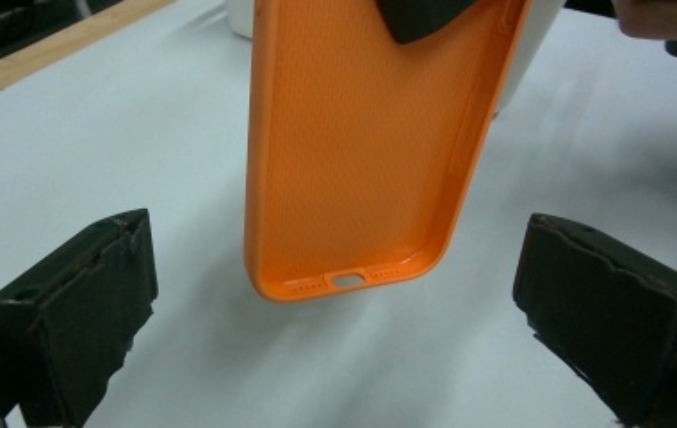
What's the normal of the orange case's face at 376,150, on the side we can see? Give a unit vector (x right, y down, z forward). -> x=0.39, y=0.48, z=-0.78
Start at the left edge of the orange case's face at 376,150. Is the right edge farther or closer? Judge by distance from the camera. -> Farther.
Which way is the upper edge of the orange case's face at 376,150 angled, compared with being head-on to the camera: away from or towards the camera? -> Towards.
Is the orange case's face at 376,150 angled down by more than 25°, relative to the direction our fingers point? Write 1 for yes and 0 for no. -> 0
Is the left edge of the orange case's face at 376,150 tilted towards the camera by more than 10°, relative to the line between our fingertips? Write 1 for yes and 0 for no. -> 1
